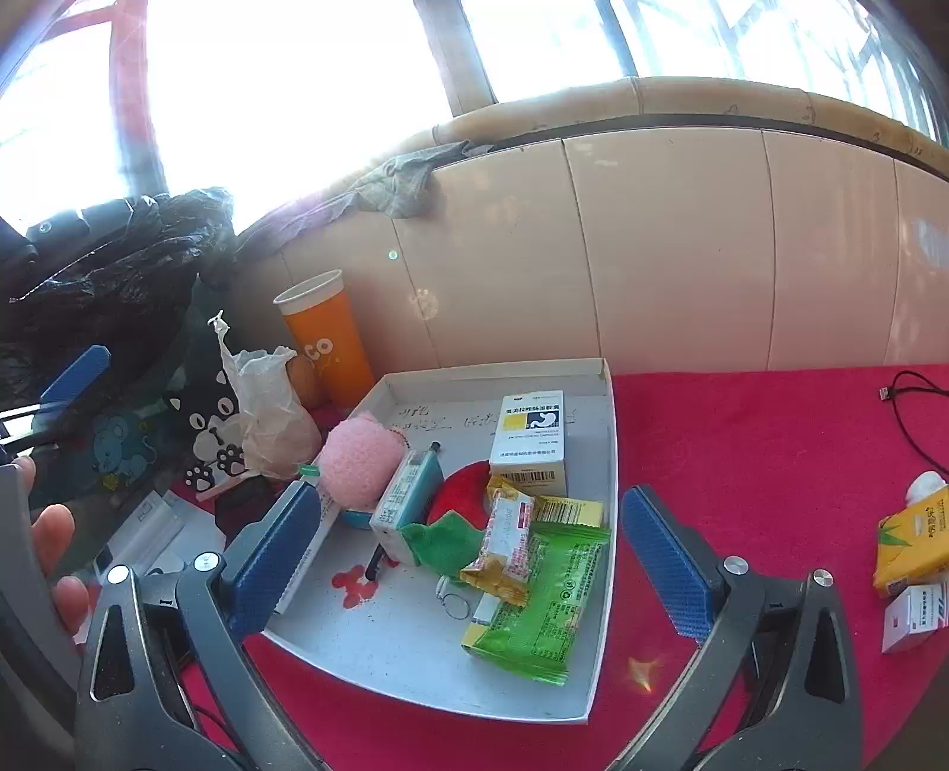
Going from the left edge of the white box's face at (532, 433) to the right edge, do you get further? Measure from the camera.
no
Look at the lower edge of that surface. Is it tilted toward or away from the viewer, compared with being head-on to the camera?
toward
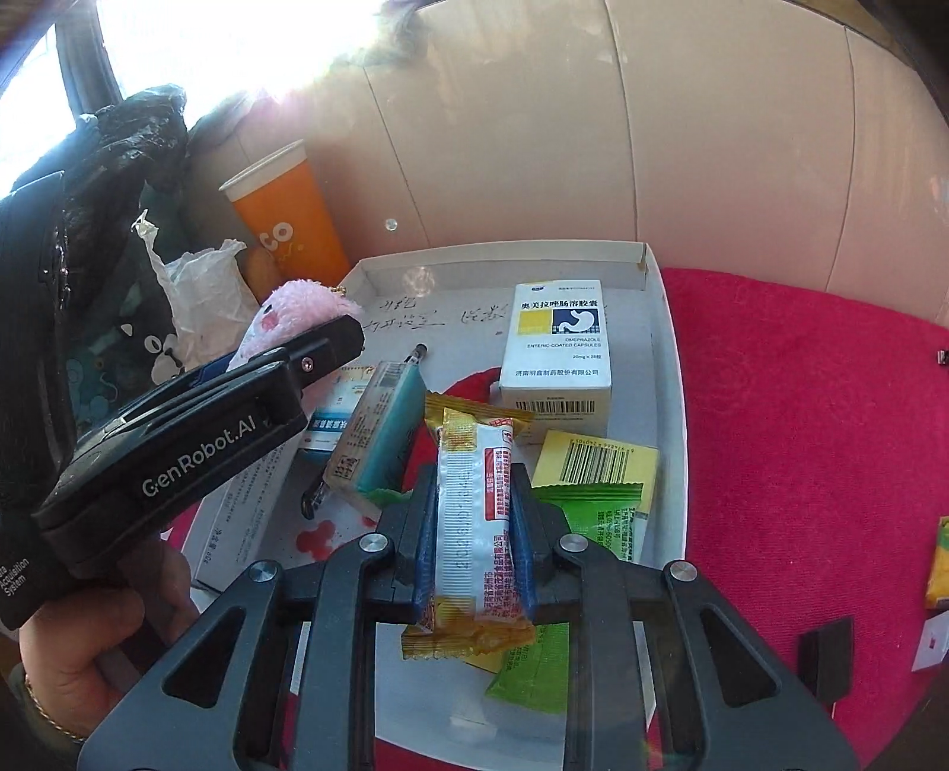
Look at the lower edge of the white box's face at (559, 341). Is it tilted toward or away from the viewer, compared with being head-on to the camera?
toward
